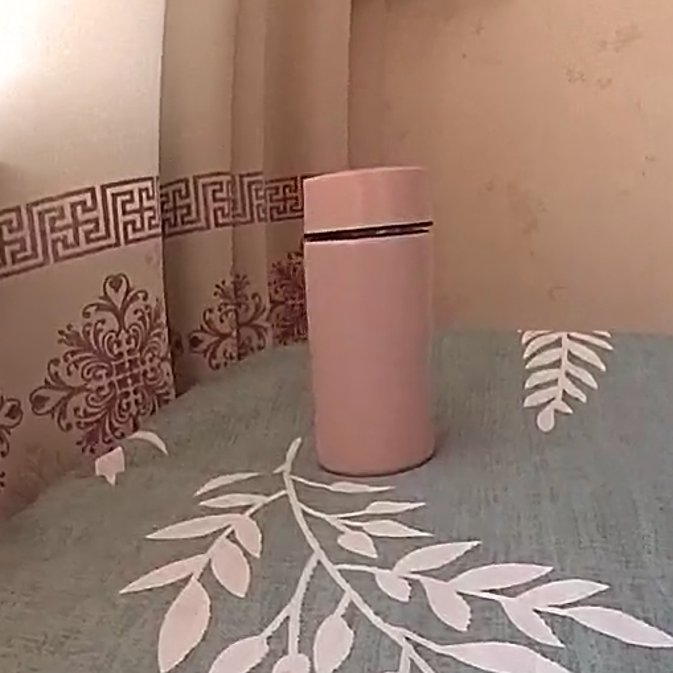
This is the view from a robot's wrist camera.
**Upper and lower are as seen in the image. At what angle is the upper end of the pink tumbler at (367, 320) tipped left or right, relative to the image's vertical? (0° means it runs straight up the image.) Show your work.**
Ends: upper (366, 168); lower (373, 475)
Result: 1 degree left.

